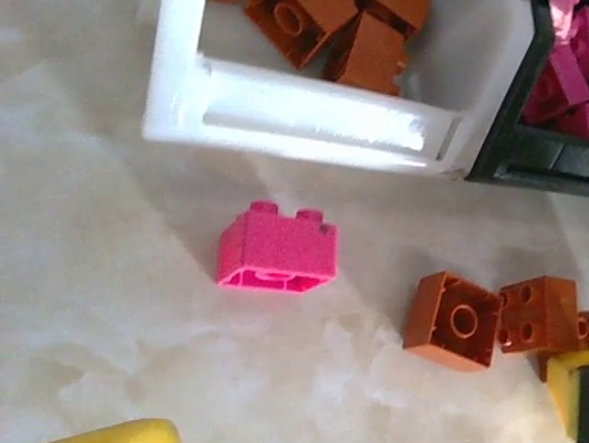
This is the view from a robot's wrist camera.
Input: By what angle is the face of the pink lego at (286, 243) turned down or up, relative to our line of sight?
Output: up by 14°
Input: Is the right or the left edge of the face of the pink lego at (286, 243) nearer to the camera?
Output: left
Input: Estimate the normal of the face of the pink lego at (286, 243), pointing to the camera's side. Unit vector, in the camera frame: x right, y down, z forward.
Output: [0.33, -0.26, -0.91]
